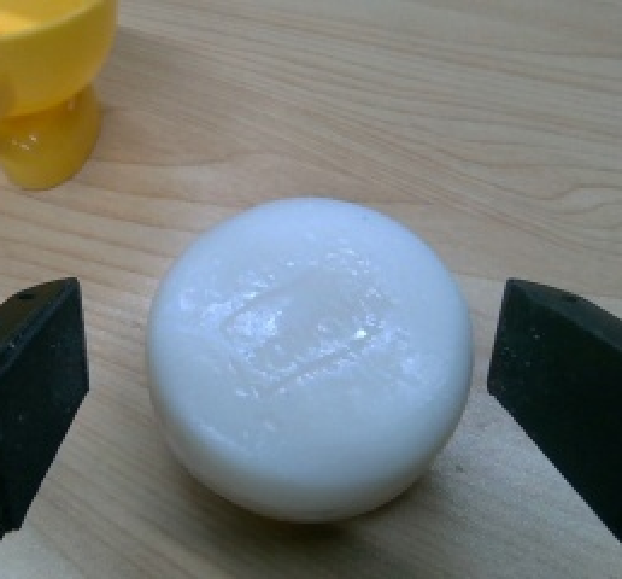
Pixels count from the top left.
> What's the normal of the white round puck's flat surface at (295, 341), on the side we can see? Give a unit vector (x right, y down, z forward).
(0.05, -0.46, -0.89)
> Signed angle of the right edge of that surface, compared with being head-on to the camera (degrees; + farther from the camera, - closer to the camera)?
1
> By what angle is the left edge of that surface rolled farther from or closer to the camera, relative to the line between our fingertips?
Farther from the camera by 4°
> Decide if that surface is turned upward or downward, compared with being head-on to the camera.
Upward
